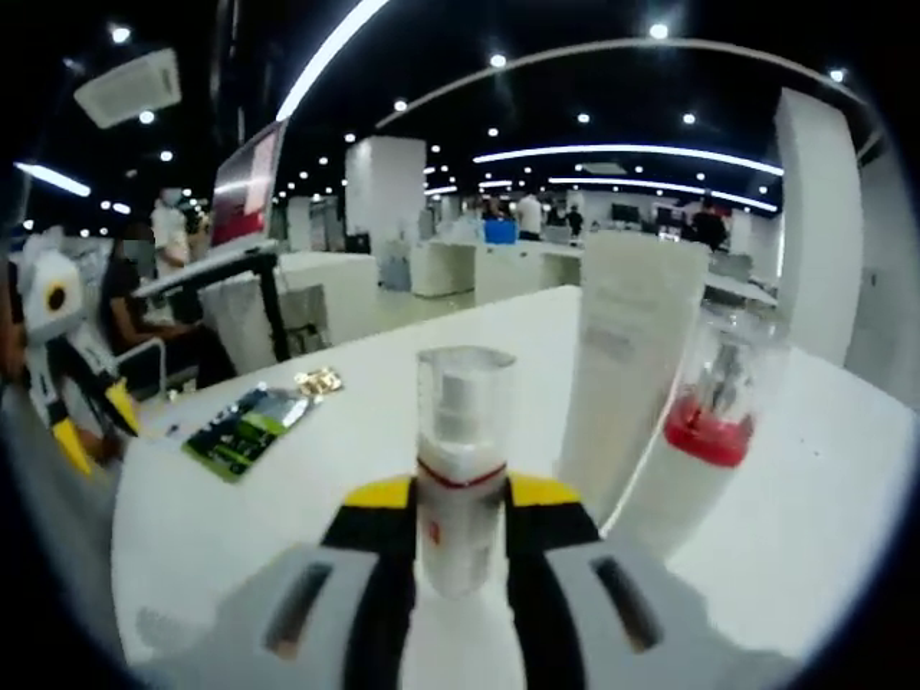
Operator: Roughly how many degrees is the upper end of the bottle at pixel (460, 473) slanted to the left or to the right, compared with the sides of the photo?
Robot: To the right by 4°.
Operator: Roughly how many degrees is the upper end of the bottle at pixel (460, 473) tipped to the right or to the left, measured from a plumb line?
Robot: To the right by 3°.
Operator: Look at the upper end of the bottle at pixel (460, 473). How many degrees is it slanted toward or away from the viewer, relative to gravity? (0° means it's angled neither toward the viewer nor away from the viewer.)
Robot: Away from the viewer by 13°.
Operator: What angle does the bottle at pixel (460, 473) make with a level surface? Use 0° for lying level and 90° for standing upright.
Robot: 77°.
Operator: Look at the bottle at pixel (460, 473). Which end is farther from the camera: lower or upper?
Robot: The lower end.
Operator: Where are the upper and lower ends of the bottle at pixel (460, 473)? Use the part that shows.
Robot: (467, 346) and (452, 597)
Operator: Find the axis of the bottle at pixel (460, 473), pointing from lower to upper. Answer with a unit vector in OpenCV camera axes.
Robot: (0.05, -0.99, -0.16)
